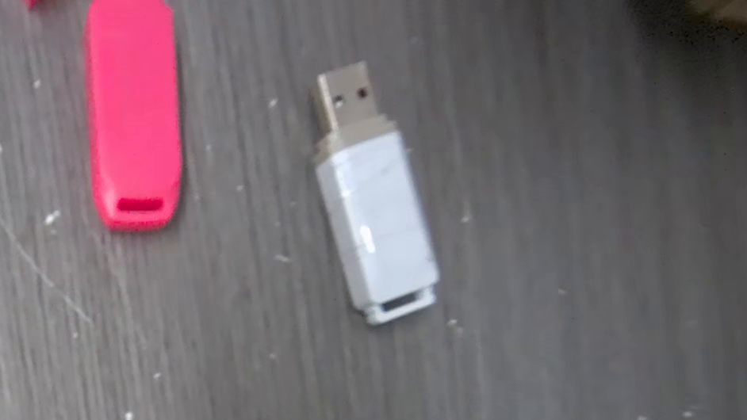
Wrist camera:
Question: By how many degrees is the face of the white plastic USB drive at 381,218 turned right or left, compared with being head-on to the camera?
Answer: Right by 36°.

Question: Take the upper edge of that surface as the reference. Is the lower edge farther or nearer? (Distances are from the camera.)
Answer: Nearer.

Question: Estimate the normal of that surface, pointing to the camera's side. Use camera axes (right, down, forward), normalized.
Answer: x=0.56, y=-0.29, z=-0.78

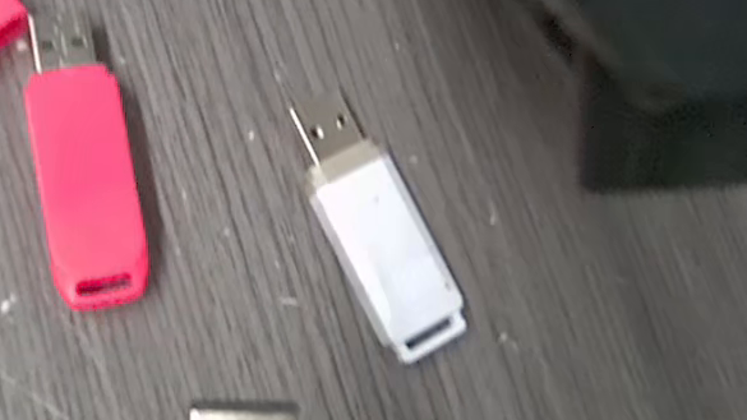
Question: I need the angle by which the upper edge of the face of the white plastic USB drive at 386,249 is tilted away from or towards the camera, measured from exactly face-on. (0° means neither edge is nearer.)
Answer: Away by 8°.

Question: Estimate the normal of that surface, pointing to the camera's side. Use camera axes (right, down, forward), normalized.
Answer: x=0.24, y=-0.17, z=-0.95

